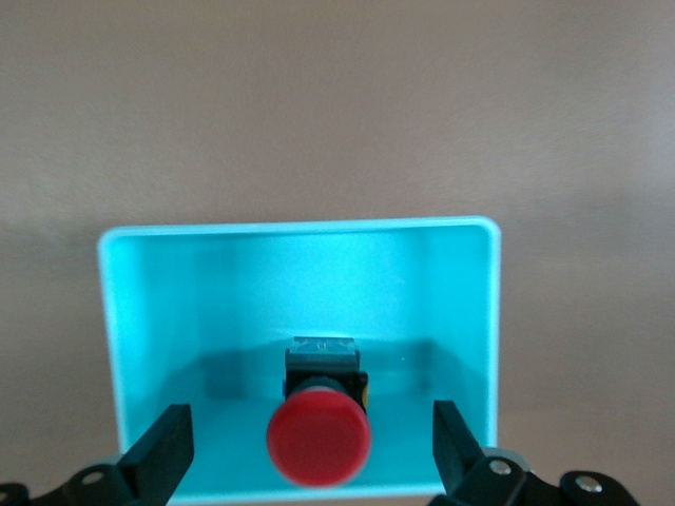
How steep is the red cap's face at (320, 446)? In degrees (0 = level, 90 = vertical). 1 degree
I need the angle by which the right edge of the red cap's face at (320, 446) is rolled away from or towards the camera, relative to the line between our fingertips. Away by 1 degree
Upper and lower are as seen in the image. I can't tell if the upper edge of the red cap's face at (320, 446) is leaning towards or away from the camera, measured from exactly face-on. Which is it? Towards
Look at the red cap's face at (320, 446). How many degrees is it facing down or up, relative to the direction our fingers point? Down by 1 degree
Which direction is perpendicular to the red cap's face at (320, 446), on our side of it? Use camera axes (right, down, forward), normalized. x=0.01, y=0.10, z=-0.99
